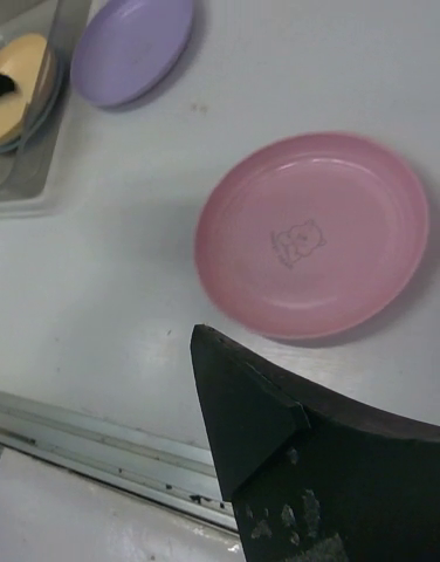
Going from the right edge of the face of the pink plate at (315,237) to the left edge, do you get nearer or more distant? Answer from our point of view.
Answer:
More distant
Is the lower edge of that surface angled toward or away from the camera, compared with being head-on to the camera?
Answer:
Toward the camera
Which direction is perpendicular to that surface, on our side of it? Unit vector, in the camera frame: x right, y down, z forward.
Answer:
(-0.36, -0.26, -0.90)
